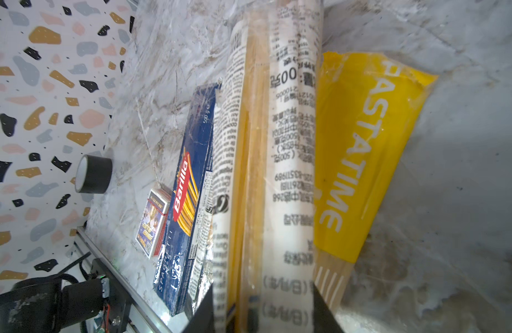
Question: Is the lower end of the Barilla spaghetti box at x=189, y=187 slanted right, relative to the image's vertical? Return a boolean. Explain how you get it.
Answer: Ends: lower x=169, y=315; upper x=207, y=80
Result: false

